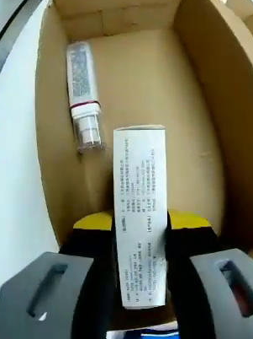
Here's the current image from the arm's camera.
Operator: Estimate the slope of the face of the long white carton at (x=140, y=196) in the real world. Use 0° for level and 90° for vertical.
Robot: 3°
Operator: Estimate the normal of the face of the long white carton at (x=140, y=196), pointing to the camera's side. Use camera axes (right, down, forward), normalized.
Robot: [-0.06, 0.01, -1.00]
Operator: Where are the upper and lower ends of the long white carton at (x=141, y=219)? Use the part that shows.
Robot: (x=136, y=126) and (x=147, y=309)
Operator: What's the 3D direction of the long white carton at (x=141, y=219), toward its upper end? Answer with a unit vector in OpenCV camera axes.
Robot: [-0.05, -1.00, 0.01]
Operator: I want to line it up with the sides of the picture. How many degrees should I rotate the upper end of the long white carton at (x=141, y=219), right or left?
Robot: turn it 3° right
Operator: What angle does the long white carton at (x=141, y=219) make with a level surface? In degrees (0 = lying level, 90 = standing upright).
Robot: 2°
